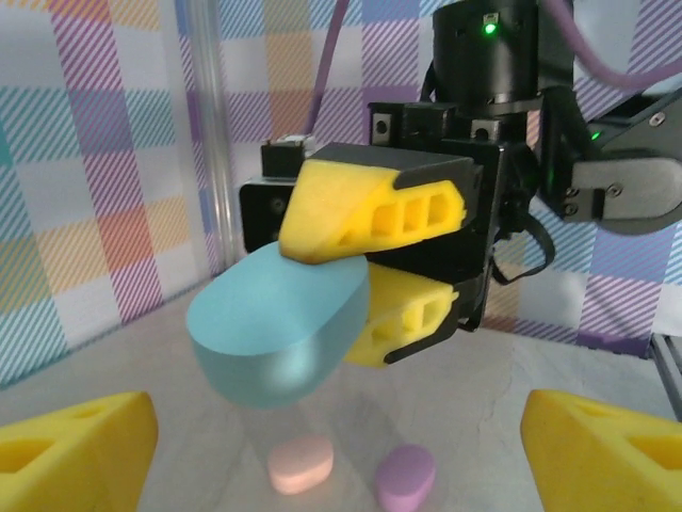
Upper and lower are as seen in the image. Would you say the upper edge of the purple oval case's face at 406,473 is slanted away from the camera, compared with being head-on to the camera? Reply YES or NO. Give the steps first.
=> Normal (right, down, forward): (-0.02, -0.93, -0.37)
Result: YES
